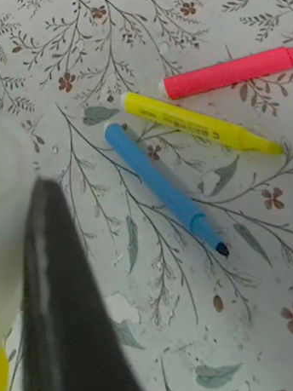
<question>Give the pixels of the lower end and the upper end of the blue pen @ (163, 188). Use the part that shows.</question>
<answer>(227, 256) and (106, 127)</answer>
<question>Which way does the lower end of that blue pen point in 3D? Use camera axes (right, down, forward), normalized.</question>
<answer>(0.60, 0.59, -0.54)</answer>
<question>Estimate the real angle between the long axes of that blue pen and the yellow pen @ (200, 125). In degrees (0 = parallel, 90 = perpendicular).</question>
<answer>22°</answer>
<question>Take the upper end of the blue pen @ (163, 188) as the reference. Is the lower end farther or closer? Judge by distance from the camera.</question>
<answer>closer</answer>
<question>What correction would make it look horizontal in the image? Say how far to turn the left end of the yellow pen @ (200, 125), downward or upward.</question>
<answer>turn it down by 18°</answer>
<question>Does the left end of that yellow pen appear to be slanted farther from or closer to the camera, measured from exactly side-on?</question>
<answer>farther</answer>
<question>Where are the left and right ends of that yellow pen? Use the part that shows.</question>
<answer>(124, 100) and (283, 153)</answer>
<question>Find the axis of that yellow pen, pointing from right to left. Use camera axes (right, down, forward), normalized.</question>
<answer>(-0.83, -0.29, 0.47)</answer>
